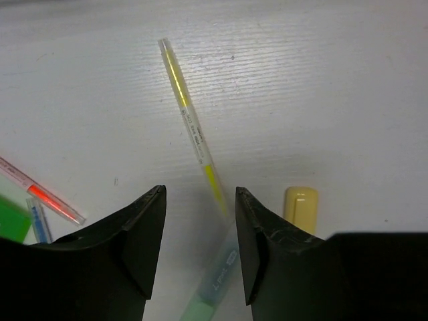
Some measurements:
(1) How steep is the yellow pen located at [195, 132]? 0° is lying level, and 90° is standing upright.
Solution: 1°
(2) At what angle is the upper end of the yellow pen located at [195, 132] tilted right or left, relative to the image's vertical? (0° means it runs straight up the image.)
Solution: left by 20°
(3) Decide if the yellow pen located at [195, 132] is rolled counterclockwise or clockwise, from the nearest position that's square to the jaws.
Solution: counterclockwise
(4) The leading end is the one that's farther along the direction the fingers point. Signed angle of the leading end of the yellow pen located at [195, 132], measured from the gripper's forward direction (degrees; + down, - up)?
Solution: -47
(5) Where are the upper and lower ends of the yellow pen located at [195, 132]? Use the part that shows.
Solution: [162, 39] and [226, 218]
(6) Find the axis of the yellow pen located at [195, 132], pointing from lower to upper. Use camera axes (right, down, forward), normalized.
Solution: [-0.33, -0.94, -0.12]
